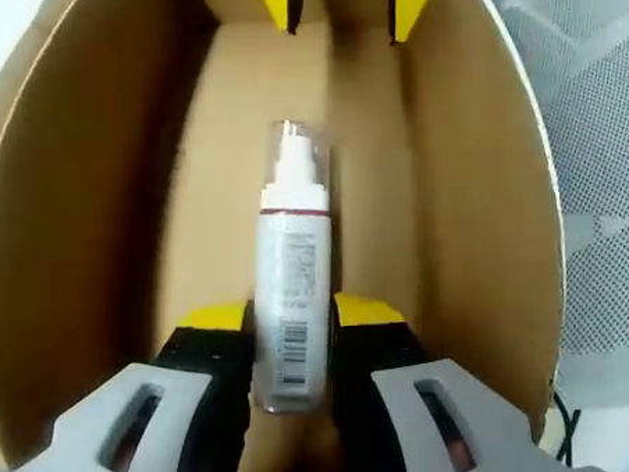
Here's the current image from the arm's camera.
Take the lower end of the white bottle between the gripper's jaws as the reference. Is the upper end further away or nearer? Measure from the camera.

further away

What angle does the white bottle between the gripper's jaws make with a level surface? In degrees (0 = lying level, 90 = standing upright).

6°

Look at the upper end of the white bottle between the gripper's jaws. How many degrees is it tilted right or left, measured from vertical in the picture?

2° right

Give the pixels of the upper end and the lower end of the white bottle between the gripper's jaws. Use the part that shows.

x=298, y=122 and x=286, y=412

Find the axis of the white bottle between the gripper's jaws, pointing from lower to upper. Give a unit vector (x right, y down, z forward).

x=0.01, y=-0.97, z=0.25

